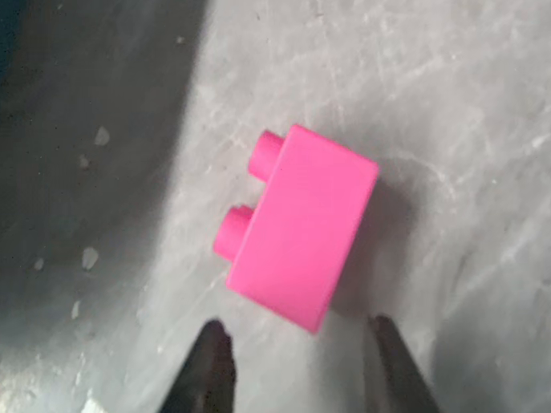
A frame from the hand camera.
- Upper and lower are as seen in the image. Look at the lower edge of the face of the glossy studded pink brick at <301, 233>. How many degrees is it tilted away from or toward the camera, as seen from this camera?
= away from the camera by 6°
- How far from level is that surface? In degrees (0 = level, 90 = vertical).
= 4°
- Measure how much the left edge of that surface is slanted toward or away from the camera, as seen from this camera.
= toward the camera by 4°
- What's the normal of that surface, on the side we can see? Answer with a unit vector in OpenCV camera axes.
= x=0.02, y=0.06, z=-1.00
